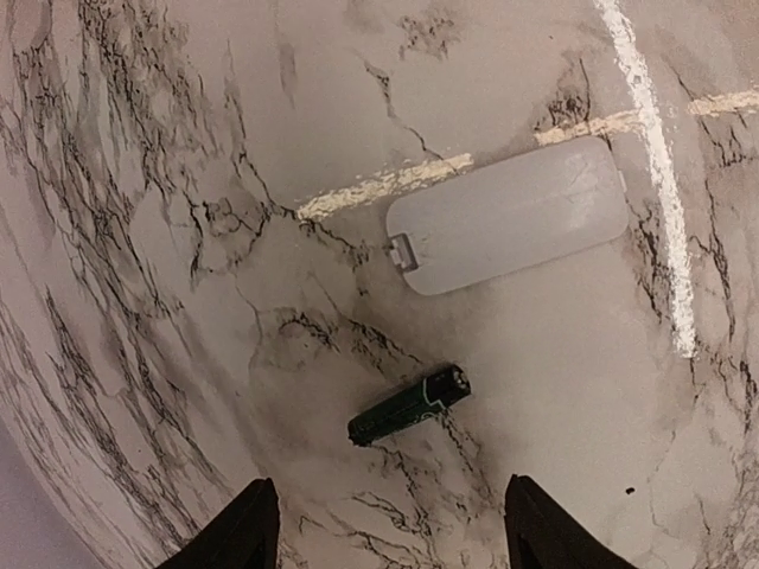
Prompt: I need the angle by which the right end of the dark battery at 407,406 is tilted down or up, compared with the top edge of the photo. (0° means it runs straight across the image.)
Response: up by 27 deg

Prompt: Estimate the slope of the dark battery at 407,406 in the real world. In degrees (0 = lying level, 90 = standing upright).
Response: 1 deg

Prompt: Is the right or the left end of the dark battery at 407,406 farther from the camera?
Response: the left end

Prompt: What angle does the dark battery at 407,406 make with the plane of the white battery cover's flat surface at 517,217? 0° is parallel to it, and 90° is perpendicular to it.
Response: 4 deg

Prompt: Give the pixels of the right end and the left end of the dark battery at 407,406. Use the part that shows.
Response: 466,375 and 348,436

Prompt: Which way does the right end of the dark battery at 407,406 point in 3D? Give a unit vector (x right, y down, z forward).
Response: [0.75, -0.54, -0.39]

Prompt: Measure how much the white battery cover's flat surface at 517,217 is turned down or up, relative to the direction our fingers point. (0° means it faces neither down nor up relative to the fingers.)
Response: up by 7 deg

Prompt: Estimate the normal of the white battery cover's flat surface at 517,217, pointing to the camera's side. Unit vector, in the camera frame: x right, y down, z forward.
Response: [-0.19, 0.28, -0.94]

